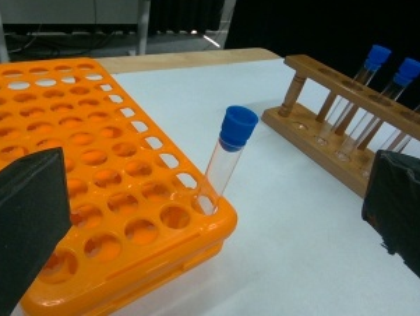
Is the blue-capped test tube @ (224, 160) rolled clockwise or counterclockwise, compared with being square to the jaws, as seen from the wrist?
CW
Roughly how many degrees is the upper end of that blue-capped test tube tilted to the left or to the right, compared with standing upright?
1 degree right
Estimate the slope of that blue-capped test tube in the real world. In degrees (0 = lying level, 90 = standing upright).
88 degrees
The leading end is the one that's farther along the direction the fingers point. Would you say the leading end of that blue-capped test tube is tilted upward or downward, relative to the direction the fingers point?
down
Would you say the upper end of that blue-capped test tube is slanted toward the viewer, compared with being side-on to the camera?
yes
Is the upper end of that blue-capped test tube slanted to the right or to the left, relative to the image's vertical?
right
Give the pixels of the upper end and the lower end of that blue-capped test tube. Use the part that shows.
(243, 107) and (205, 213)
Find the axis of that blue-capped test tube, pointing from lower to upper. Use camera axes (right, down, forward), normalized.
x=0.23, y=-0.73, z=-0.64
